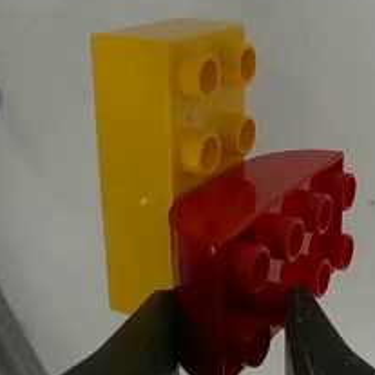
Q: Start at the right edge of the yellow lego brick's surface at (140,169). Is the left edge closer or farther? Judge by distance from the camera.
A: farther
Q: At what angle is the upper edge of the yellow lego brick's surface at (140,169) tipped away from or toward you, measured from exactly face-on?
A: toward by 19°
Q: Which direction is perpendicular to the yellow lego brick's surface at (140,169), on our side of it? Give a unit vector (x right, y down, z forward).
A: (-0.48, 0.30, -0.82)
